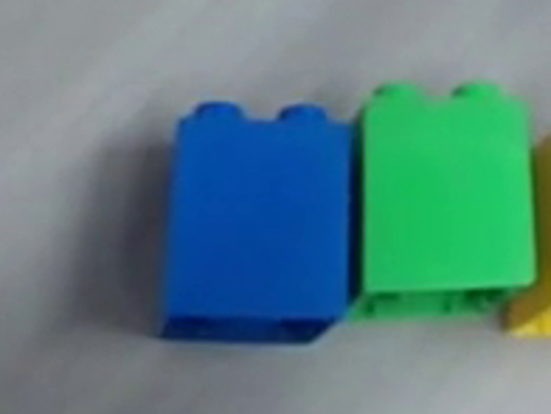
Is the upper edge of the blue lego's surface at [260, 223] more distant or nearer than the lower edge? more distant
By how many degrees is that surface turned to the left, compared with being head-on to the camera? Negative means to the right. -6
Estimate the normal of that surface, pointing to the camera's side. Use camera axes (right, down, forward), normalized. (0.11, -0.25, -0.96)
